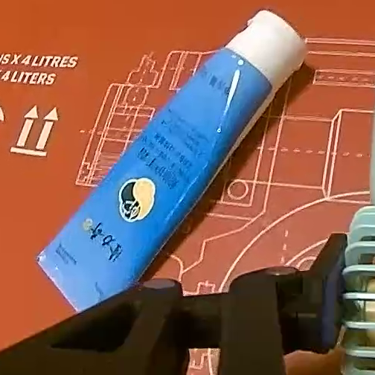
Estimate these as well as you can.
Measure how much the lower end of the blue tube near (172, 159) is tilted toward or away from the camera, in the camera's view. 7° away
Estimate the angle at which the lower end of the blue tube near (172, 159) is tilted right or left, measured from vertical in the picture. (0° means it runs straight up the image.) 39° left
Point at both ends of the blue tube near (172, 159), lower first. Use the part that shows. (65, 301) and (288, 24)
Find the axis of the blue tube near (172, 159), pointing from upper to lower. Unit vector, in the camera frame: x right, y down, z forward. x=-0.63, y=0.76, z=0.13
